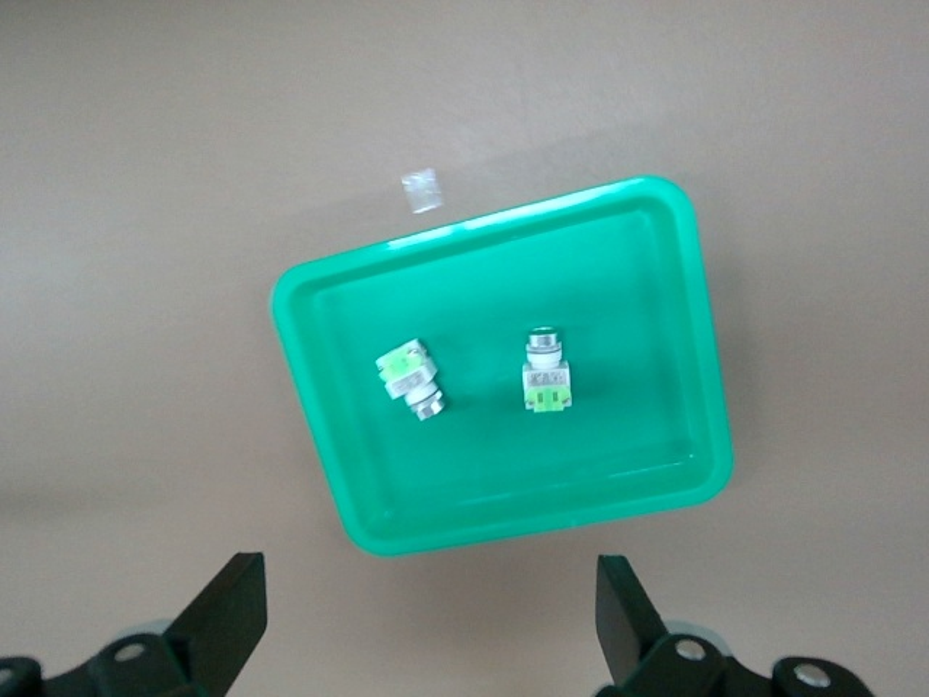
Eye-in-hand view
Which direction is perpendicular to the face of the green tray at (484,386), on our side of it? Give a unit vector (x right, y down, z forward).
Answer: (-0.10, 0.27, -0.96)
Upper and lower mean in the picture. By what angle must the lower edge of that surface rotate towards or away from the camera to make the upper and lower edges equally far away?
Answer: Turn it 19 degrees towards the camera
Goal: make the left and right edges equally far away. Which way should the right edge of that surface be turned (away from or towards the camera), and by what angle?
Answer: Turn it 4 degrees away from the camera
